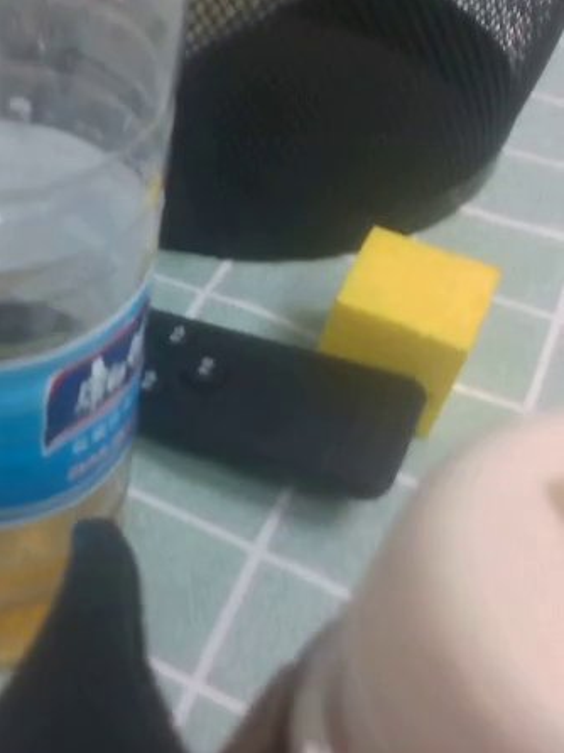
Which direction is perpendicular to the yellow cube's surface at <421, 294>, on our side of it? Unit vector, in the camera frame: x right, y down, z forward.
(0.18, -0.67, -0.72)
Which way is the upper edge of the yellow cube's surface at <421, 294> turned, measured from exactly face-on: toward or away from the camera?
away from the camera
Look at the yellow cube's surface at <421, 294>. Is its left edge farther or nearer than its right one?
nearer
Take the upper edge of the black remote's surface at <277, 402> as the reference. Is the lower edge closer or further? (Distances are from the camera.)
closer
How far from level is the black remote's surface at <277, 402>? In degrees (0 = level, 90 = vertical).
6°
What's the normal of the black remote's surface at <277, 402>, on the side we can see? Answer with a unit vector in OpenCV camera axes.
(0.05, -0.67, -0.74)
